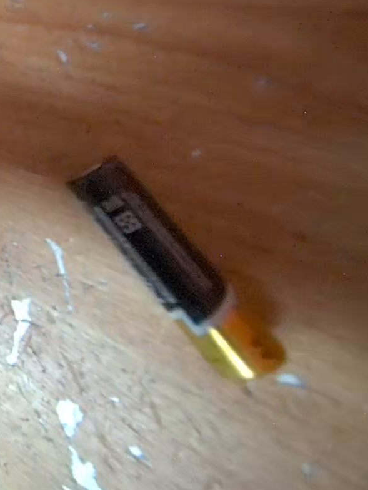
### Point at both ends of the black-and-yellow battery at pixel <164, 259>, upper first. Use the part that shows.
<90, 169> and <261, 376>

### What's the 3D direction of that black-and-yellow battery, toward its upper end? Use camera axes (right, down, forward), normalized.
[-0.52, -0.81, -0.28]

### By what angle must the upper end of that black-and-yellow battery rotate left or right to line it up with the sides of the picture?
turn it 39° right

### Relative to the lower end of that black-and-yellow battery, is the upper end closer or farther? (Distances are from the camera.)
closer

